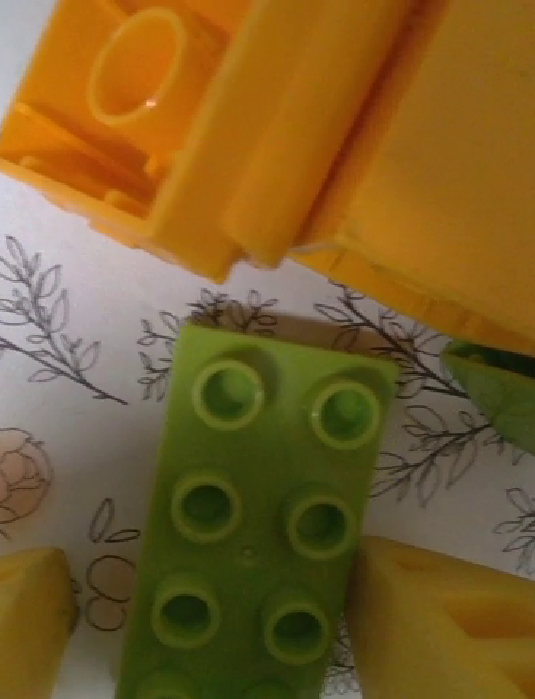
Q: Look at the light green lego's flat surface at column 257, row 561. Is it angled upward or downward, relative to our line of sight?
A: down
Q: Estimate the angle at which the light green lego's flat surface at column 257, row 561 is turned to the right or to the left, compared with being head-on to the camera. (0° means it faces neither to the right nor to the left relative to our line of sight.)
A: 9 degrees right
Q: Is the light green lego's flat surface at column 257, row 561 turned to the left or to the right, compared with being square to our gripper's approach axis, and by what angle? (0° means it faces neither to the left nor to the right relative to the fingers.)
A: 3 degrees right
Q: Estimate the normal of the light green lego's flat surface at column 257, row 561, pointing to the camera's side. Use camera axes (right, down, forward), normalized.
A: (0.17, 0.12, -0.98)
